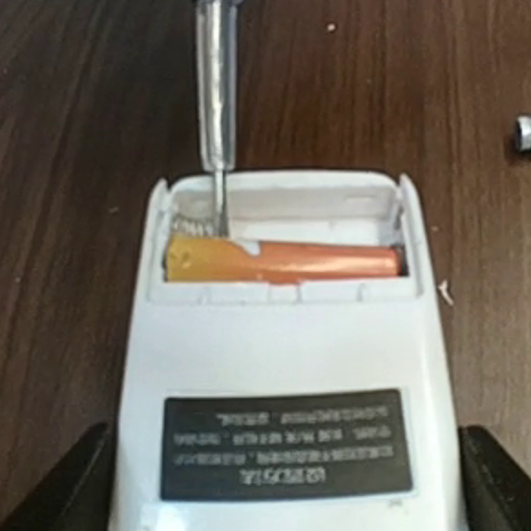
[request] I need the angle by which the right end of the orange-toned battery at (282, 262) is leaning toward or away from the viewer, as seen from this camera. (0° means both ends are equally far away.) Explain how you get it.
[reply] Ends: right (400, 264); left (165, 258)
Axis, left to right (right, down, forward): (1.00, 0.03, -0.06)
Result: Toward by 2°.
